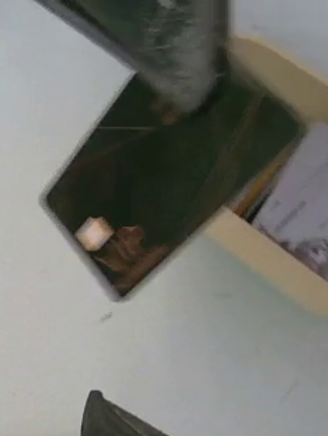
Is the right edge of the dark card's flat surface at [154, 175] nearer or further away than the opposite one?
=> Nearer.
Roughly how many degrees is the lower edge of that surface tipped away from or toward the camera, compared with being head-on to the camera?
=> Toward by 3°.
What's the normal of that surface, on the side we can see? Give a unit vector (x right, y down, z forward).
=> x=-0.46, y=0.01, z=-0.89
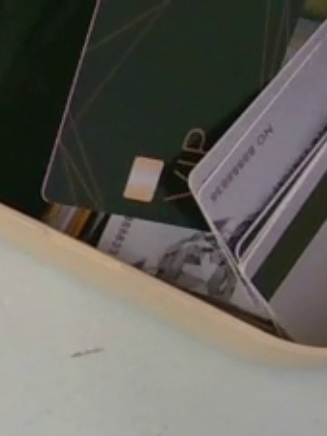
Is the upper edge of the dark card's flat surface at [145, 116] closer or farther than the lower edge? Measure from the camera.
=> Farther.
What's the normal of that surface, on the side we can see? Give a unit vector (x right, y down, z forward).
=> x=-0.06, y=-0.30, z=-0.95
